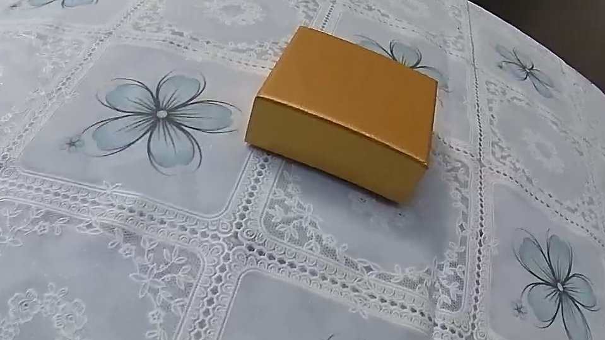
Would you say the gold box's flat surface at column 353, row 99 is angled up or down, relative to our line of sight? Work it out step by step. Normal (right, down, forward): (0.26, -0.64, -0.73)
Result: Up
